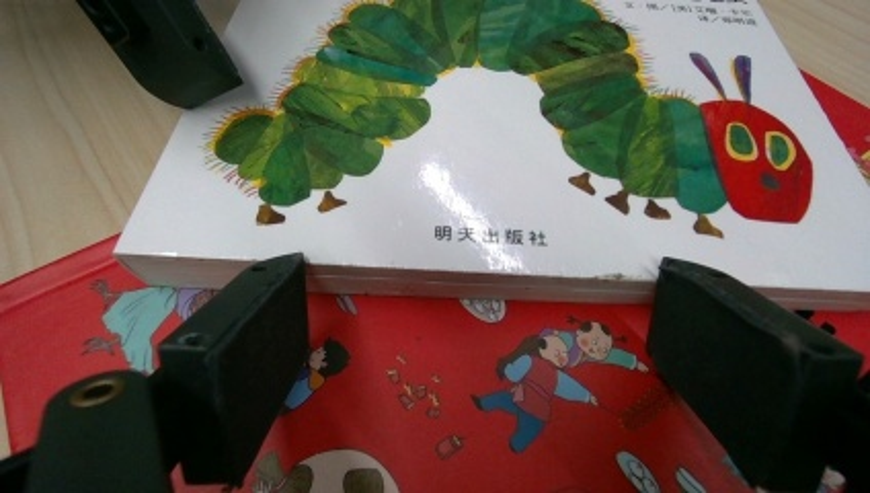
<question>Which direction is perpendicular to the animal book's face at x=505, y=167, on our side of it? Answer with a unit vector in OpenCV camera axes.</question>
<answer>(0.03, -0.50, -0.86)</answer>
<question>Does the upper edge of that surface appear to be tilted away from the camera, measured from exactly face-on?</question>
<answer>yes</answer>
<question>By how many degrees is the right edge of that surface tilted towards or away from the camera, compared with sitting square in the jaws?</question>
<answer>away from the camera by 1 degree</answer>
